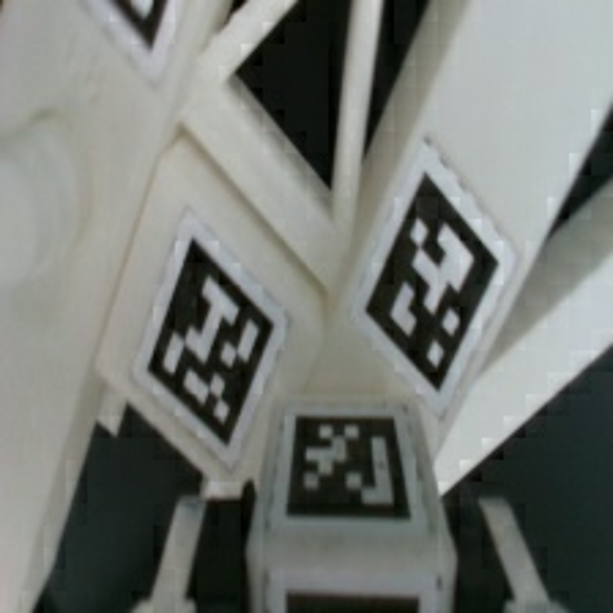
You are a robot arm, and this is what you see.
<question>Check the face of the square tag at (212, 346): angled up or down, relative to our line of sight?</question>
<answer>down</answer>
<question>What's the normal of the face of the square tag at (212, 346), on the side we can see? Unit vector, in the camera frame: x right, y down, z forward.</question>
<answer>(0.03, 0.32, -0.95)</answer>
